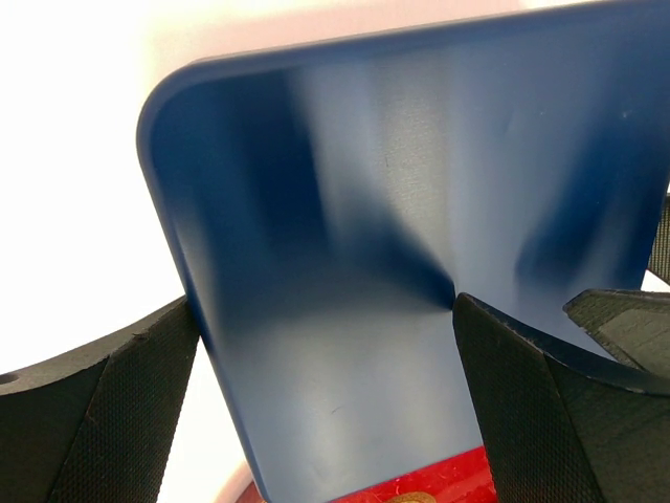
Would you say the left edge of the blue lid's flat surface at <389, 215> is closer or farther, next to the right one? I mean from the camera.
Closer

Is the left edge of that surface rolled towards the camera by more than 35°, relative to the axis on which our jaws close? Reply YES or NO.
NO

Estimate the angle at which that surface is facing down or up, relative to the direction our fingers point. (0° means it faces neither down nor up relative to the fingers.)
26° up

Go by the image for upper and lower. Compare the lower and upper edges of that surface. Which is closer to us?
The upper edge

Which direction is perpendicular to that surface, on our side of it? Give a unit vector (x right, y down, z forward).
[0.27, 0.38, -0.88]

